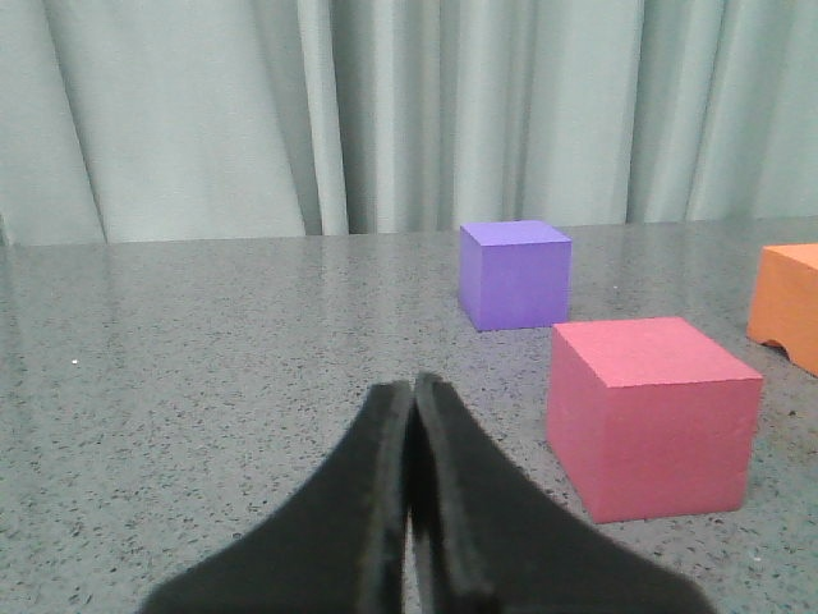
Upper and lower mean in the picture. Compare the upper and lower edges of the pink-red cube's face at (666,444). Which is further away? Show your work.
Normal (right, down, forward): x=0.09, y=0.36, z=-0.93
Result: Lower

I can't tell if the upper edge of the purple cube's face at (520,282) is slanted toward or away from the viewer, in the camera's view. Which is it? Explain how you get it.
Normal (right, down, forward): x=0.14, y=0.37, z=-0.92
Result: Toward

